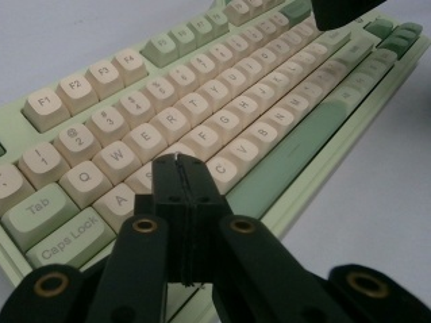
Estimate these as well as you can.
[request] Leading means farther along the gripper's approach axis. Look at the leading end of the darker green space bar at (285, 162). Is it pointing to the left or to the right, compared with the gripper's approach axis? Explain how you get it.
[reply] Ends: upper (341, 102); lower (237, 214)
Axis, lower to upper (right, down, forward): x=0.59, y=-0.54, z=0.60
Fingers: x=-0.22, y=-0.30, z=0.93
Result: right
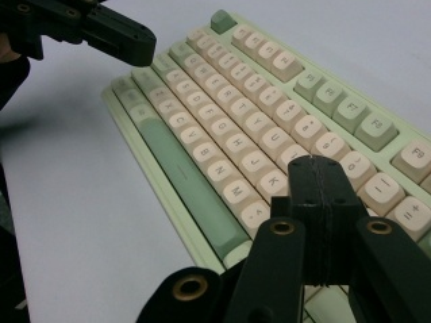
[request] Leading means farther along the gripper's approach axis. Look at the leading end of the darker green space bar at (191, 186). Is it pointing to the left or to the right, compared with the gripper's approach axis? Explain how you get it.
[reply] Ends: upper (146, 119); lower (235, 249)
Axis, lower to upper (right, down, forward): x=-0.47, y=-0.60, z=0.65
Fingers: x=0.22, y=-0.31, z=0.93
Result: left
